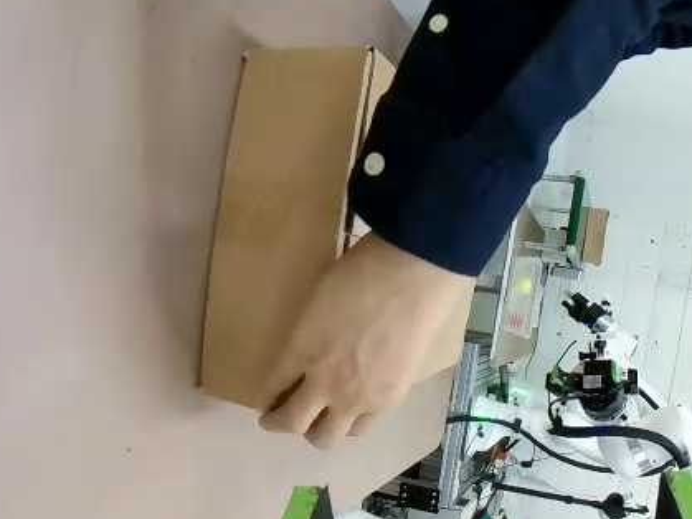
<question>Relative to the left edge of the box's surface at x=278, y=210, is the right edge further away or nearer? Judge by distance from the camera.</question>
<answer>nearer</answer>
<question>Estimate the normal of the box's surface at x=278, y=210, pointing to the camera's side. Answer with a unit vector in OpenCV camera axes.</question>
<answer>(-0.48, -0.04, -0.88)</answer>
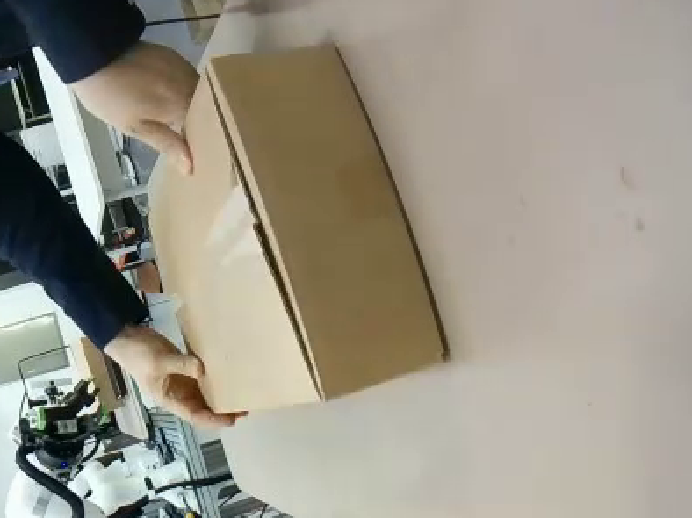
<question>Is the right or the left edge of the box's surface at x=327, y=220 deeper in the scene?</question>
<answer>the right edge</answer>
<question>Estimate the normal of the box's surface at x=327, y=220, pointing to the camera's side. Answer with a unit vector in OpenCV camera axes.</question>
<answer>(0.46, -0.25, -0.85)</answer>
